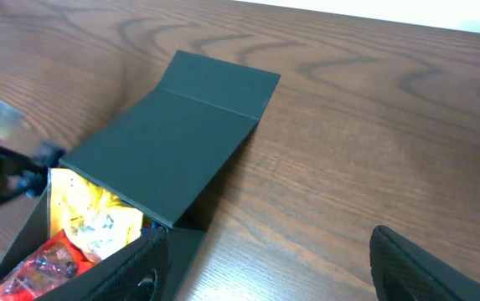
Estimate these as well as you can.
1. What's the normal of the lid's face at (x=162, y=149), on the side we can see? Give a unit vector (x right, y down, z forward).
(-0.13, -0.67, -0.73)
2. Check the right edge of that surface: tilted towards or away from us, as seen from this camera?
Towards
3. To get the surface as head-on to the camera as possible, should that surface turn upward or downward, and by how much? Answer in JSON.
{"turn": "down", "degrees": 45}
